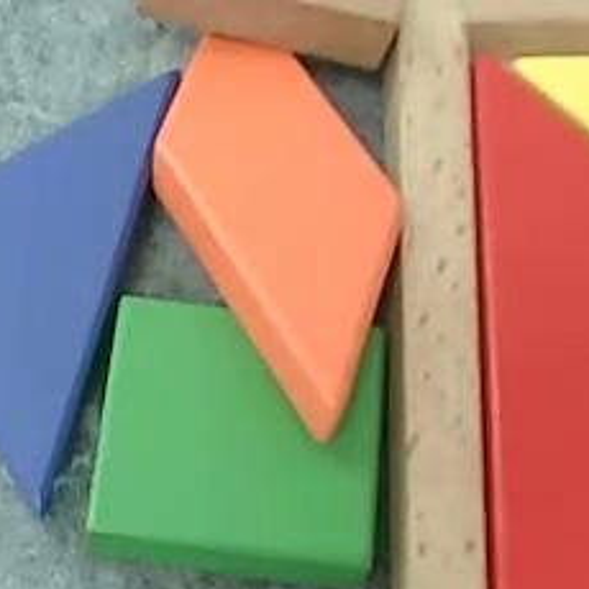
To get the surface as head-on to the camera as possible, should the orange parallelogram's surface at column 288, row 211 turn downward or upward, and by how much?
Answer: turn it down by 40 degrees
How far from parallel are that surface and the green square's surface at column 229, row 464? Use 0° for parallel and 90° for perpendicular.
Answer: 7 degrees
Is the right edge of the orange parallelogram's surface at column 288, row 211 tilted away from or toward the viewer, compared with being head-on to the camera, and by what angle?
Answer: away by 8 degrees
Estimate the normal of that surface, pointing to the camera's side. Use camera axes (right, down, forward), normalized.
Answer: (0.11, -0.59, -0.80)
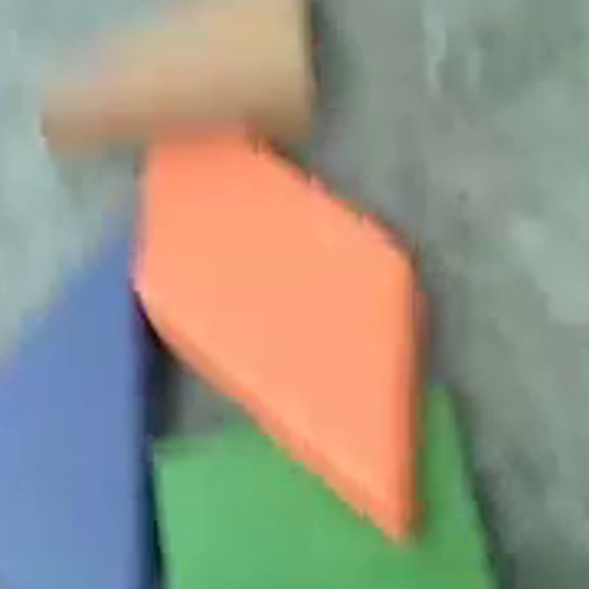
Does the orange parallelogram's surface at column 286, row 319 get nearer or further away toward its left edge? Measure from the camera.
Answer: further away
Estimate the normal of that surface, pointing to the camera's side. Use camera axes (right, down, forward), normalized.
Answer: (-0.25, -0.49, -0.84)
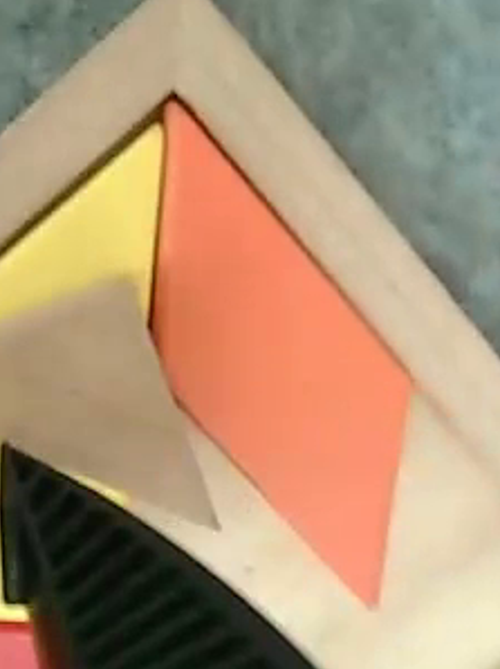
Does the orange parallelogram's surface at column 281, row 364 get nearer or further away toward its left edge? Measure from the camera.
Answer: nearer
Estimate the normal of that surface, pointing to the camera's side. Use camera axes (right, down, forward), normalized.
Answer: (0.20, 0.32, -0.93)
